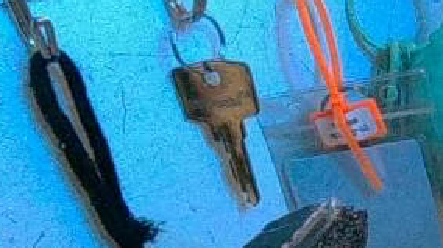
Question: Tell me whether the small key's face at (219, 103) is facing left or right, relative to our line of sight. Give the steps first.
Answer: Normal (right, down, forward): x=0.23, y=0.35, z=-0.91
Result: Right.

